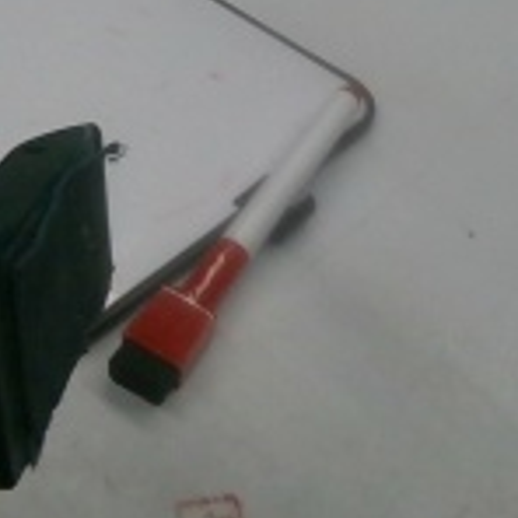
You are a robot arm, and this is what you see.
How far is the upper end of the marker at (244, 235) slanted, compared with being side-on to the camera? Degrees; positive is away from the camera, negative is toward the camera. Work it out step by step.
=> Ends: upper (357, 88); lower (125, 389)
Axis, lower to upper (right, down, forward): (0.46, -0.63, 0.62)
Result: 42
